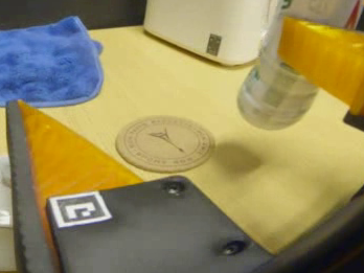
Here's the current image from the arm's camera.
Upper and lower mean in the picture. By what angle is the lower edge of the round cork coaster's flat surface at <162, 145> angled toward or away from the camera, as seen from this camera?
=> Toward by 49 degrees
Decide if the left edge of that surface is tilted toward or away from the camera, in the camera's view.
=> Toward
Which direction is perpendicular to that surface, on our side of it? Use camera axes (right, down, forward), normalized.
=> x=0.20, y=-0.76, z=-0.61
